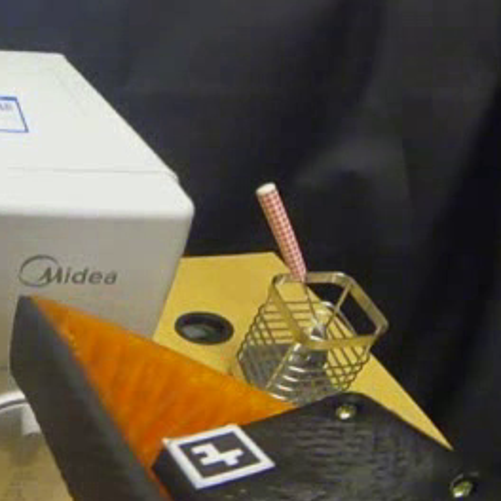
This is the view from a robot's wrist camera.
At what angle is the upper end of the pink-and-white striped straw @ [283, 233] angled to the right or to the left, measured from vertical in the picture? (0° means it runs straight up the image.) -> 22 deg to the left
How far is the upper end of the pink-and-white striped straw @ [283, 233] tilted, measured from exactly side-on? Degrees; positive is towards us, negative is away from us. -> 33
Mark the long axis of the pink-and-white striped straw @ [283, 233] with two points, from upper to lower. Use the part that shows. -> [262, 184] and [301, 281]
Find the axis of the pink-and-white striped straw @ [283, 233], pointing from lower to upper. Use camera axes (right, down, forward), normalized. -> x=-0.34, y=-0.77, z=-0.54
